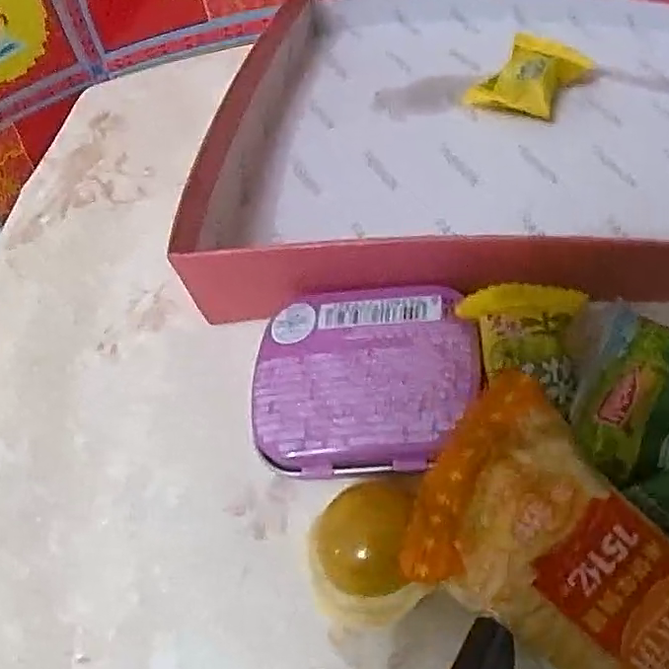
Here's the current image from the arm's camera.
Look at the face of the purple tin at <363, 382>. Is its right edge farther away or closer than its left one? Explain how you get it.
Normal (right, down, forward): (-0.23, -0.48, -0.84)
Result: closer
